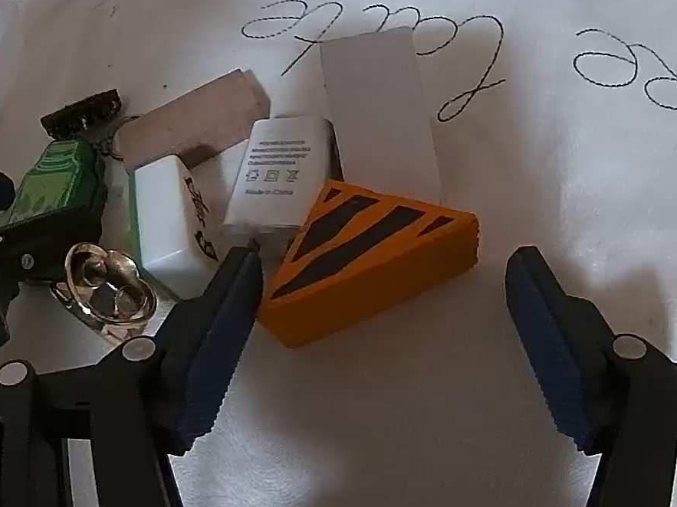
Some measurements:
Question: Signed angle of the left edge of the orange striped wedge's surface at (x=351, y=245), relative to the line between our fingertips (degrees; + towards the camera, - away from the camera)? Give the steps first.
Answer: Normal (right, down, forward): (-0.30, -0.44, -0.85)
Line between the fingertips: (1.00, 0.02, -0.10)
Result: -13

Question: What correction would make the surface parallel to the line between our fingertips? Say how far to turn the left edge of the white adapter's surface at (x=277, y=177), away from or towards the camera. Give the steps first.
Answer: Normal (right, down, forward): (-0.19, -0.44, -0.88)
Line between the fingertips: (1.00, 0.02, -0.10)
Result: Turn it towards the camera by 6°

